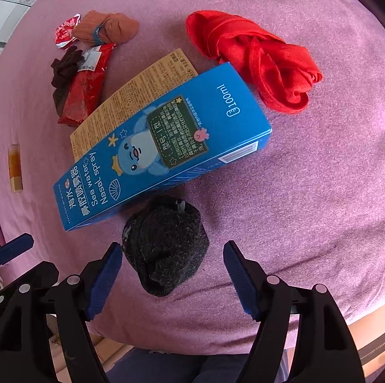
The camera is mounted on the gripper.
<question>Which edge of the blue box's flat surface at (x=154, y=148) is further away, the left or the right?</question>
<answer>Left</answer>
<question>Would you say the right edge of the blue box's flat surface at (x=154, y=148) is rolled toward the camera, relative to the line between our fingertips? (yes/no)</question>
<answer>Yes</answer>
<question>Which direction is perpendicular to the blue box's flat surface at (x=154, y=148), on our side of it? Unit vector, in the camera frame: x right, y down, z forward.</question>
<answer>(-0.31, 0.08, -0.95)</answer>
